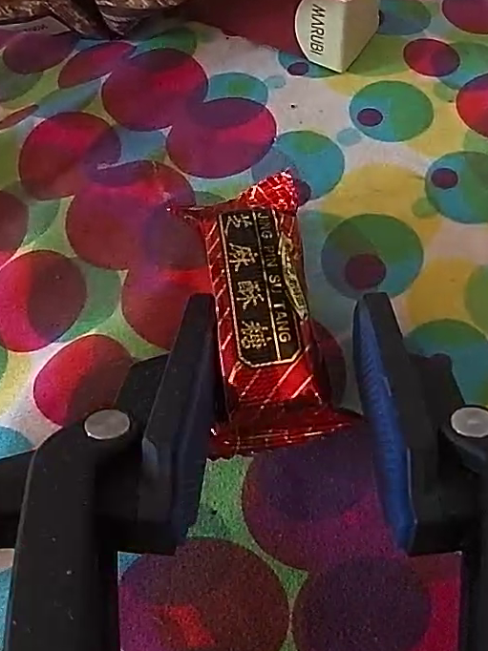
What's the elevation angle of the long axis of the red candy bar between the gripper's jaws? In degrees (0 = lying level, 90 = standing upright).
3 degrees
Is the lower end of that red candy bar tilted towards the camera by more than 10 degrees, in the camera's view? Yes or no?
Yes
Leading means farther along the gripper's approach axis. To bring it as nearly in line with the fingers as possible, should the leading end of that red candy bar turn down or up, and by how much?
Turn it 39 degrees down
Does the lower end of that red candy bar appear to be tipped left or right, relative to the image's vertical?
Right
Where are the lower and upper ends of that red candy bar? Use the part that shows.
(287, 447) and (241, 178)
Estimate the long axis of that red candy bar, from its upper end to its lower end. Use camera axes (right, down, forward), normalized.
x=0.14, y=0.93, z=-0.34
